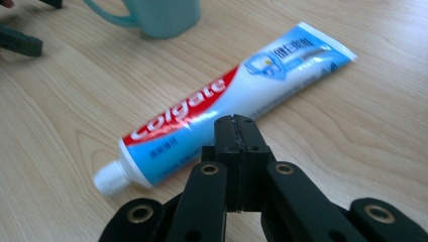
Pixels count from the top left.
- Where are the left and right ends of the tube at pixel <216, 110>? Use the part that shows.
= <96, 186> and <341, 30>
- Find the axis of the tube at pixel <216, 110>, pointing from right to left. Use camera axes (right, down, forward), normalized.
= x=-0.80, y=0.52, z=-0.29
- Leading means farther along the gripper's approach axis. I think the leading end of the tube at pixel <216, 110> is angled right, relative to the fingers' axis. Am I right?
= yes
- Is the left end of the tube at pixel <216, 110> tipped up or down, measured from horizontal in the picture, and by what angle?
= 32° down
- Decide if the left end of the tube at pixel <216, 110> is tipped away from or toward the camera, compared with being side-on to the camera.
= toward
